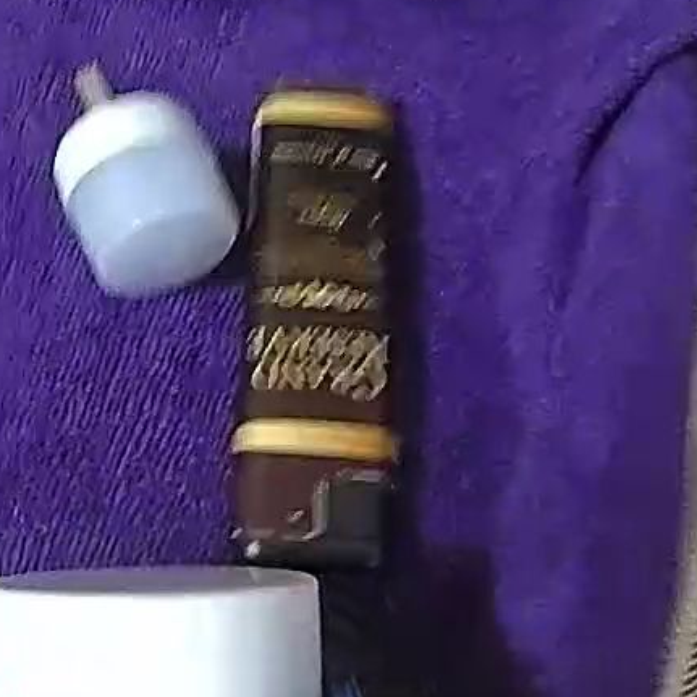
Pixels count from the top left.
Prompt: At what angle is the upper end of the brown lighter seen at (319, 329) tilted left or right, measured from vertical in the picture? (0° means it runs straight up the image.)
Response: right by 1 degree

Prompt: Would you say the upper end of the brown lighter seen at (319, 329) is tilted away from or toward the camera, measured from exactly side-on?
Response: away

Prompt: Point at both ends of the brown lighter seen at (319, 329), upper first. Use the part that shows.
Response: (318, 89) and (314, 568)

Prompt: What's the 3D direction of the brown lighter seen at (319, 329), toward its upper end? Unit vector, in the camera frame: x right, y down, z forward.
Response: [0.00, -0.92, 0.39]

